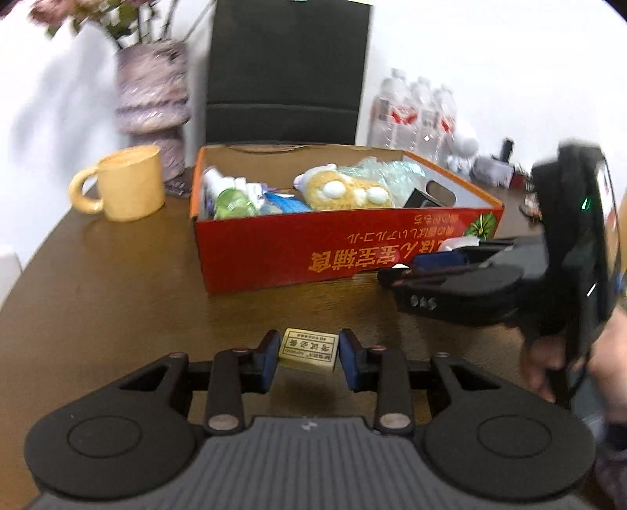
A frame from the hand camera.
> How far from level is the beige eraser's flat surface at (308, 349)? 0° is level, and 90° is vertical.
10°
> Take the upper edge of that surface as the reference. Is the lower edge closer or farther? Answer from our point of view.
closer
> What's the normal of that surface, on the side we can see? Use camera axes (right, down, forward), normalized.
[-0.07, -0.80, -0.60]
